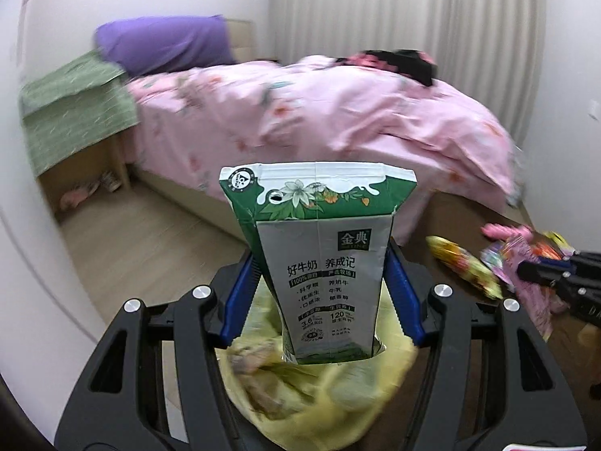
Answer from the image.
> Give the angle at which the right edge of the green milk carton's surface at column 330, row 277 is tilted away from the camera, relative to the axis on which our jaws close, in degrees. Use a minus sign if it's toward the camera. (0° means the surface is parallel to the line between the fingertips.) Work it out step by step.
Normal (right, down, forward): [-0.03, 0.52, -0.85]
Line between the fingertips: [1.00, 0.01, -0.06]
Result: 2
